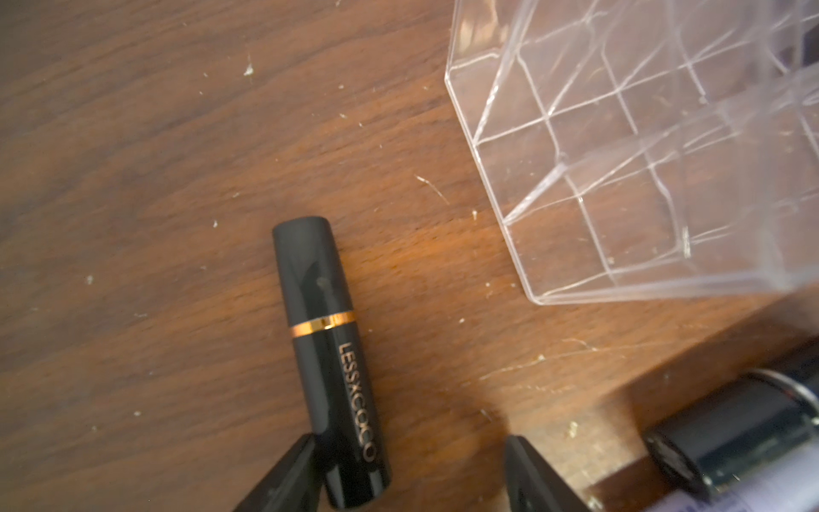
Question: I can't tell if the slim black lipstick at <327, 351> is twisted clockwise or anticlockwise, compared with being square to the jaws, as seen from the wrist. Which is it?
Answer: anticlockwise

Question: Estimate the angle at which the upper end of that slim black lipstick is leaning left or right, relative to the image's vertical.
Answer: left by 13 deg

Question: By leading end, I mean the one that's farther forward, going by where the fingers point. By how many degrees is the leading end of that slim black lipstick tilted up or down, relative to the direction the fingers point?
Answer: up by 55 deg

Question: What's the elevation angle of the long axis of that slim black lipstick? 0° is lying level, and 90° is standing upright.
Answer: 2 deg

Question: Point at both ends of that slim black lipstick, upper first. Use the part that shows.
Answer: <296, 218> and <363, 504>

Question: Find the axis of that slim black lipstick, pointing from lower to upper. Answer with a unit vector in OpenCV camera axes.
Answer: (-0.29, -0.94, 0.21)

